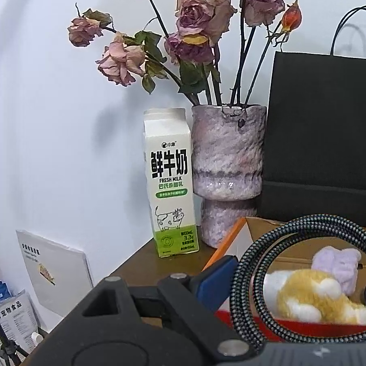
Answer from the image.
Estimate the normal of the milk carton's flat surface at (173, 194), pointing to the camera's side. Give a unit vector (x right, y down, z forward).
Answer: [0.18, 0.23, -0.96]
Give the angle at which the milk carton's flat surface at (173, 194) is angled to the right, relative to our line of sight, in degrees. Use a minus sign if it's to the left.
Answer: 9
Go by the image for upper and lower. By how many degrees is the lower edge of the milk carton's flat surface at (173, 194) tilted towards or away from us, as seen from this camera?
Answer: 15 degrees away from us
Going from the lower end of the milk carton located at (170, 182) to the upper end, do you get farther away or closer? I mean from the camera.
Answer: closer
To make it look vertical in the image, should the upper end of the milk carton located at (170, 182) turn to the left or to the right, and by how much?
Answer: turn it 3 degrees to the right
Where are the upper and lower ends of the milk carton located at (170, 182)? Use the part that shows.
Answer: (170, 108) and (176, 255)
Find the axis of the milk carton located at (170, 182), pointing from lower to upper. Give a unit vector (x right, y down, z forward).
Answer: [-0.04, -0.98, -0.21]
